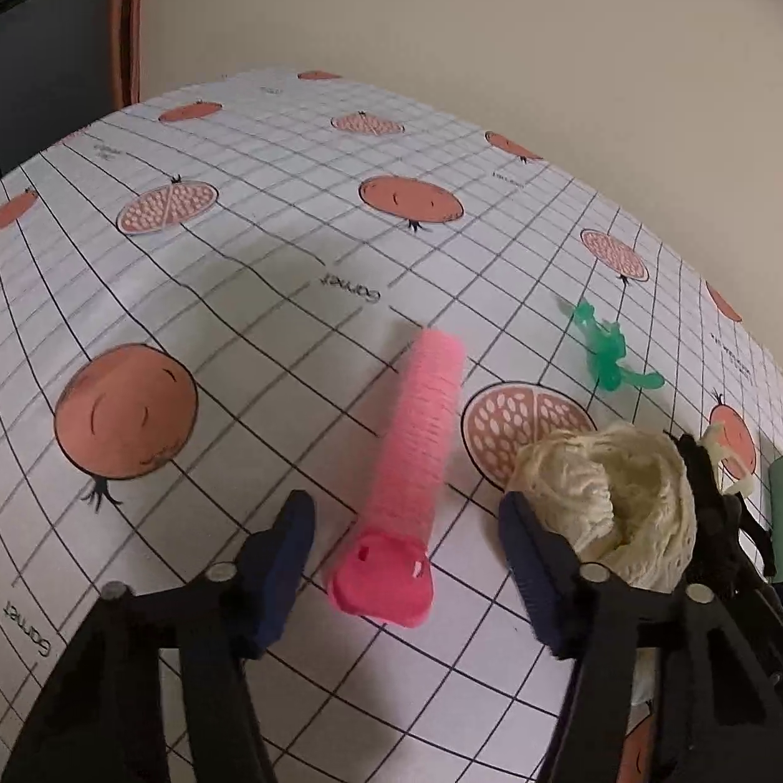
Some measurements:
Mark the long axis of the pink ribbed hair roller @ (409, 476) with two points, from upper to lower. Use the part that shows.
(443, 330) and (372, 620)
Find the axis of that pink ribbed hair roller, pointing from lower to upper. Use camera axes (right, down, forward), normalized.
(0.24, -0.78, 0.58)
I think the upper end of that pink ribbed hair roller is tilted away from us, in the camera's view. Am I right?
yep
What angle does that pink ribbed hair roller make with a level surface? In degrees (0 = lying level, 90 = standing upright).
3 degrees
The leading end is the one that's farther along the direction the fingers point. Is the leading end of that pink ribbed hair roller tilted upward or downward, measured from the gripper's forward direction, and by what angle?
39 degrees up
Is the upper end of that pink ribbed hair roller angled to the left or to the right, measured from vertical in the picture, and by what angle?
14 degrees right
